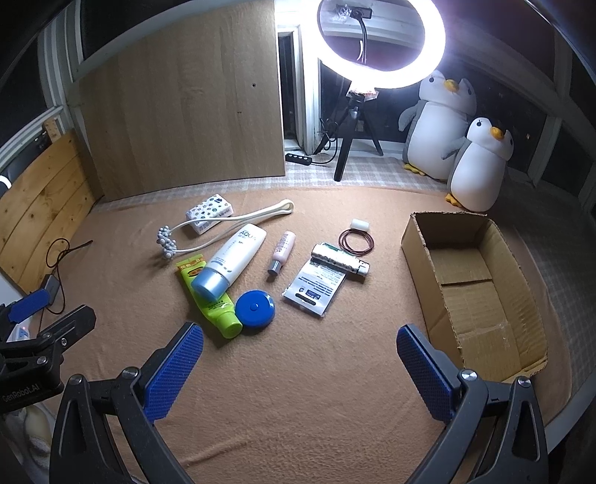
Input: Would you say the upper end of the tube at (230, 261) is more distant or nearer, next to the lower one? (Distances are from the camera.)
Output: more distant
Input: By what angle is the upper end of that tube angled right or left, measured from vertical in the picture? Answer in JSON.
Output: {"direction": "right", "degrees": 39}
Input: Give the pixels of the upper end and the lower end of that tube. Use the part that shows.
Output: (259, 225) and (201, 297)
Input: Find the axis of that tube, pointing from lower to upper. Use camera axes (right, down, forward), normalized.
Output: x=0.36, y=-0.59, z=0.72
